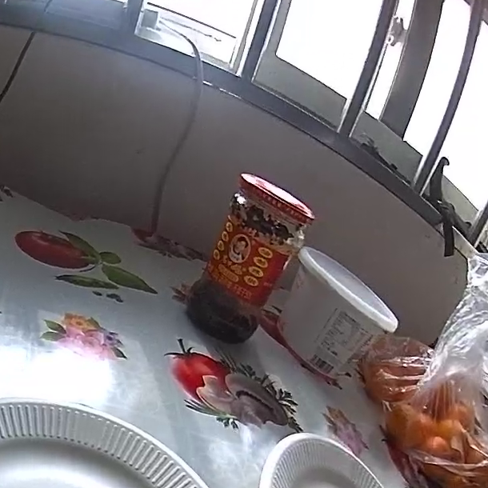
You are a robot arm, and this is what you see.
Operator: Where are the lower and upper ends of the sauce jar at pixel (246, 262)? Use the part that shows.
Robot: (210, 336) and (279, 187)
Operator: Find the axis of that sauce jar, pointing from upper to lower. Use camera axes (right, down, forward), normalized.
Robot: [-0.44, 0.87, 0.23]
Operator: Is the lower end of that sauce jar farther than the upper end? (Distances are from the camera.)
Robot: Yes.
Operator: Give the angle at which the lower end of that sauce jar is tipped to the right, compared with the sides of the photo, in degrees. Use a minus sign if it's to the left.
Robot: -25
